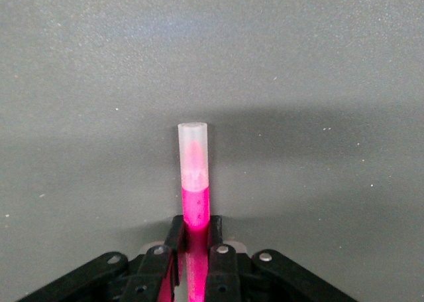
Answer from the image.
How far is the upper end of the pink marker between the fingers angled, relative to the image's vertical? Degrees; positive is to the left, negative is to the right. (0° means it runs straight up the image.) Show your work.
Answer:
Ends: upper x=192, y=123; lower x=199, y=301
Result: 2
